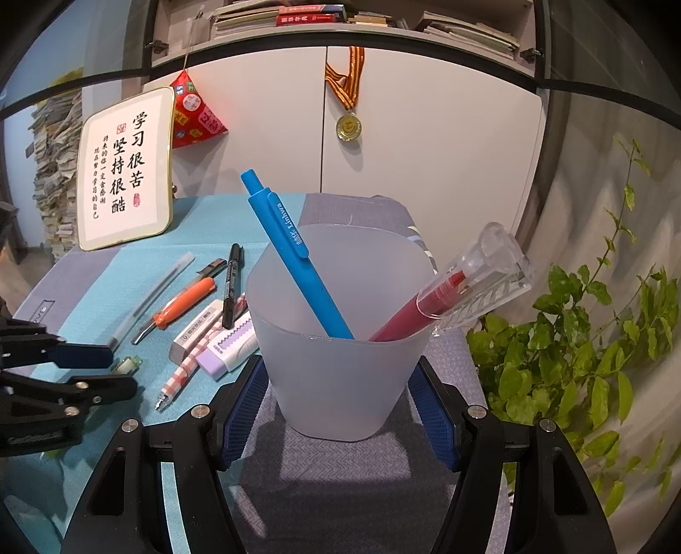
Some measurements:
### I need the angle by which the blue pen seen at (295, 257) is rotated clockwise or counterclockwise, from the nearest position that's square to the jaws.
Counterclockwise by 27°

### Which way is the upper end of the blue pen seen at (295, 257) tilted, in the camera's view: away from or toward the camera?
Toward

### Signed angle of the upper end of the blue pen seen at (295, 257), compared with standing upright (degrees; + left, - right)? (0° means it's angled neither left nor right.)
28

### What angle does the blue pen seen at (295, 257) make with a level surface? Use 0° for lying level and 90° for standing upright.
55°

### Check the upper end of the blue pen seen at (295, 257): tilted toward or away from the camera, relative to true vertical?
Away

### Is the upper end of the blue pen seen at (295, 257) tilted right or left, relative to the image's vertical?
Left

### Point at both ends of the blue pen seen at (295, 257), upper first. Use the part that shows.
(248, 170) and (344, 344)

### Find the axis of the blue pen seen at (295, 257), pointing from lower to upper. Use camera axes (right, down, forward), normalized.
(-0.45, -0.85, -0.27)

